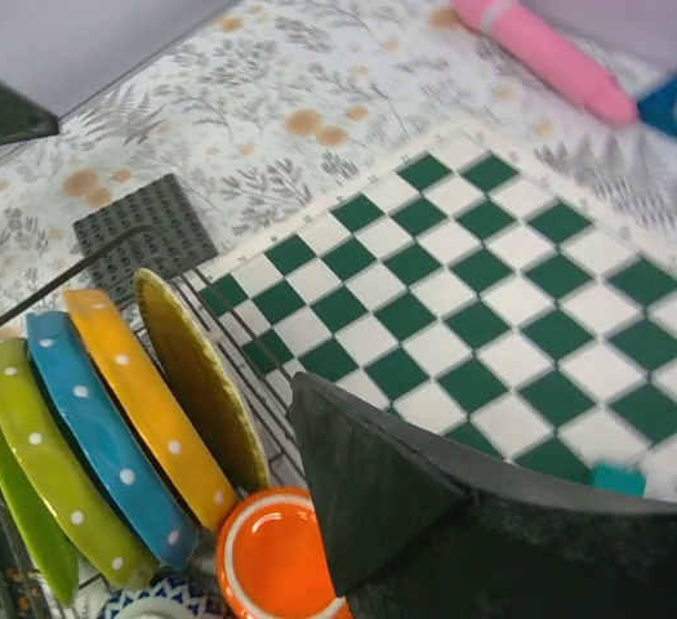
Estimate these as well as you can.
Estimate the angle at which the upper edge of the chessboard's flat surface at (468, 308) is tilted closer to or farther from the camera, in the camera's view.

30 degrees farther from the camera

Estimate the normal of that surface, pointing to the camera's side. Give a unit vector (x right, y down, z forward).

(-0.04, -0.50, -0.87)

